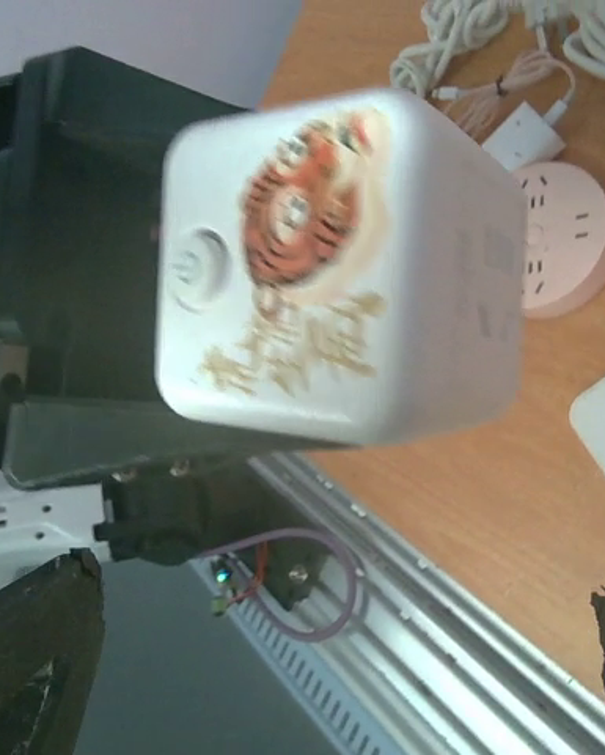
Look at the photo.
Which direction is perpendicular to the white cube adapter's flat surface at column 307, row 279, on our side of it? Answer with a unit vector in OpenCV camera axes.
[-0.60, 0.00, -0.80]
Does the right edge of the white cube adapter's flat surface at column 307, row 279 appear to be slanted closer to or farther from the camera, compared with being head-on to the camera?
Closer
